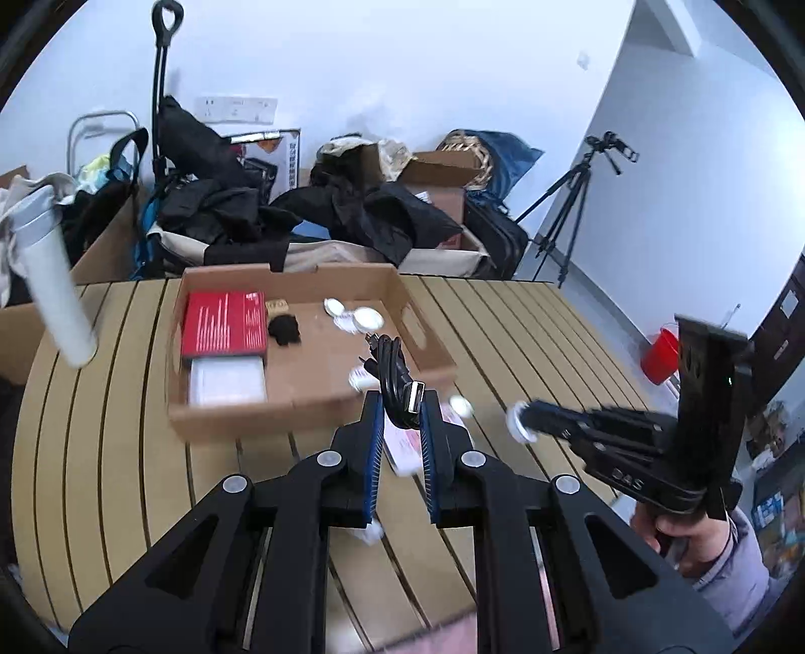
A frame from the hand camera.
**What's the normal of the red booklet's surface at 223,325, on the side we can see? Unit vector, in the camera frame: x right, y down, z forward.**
(0.31, -0.69, -0.66)

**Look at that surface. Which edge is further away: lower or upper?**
The upper edge.

